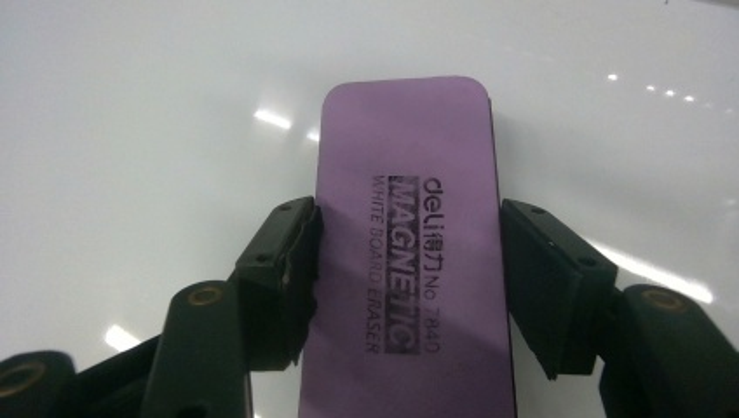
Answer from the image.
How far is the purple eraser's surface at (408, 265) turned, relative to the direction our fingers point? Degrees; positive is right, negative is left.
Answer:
-8
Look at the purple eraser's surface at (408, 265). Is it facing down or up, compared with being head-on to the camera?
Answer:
up
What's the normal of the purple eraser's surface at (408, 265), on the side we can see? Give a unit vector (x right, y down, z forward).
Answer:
[-0.10, -0.30, -0.95]
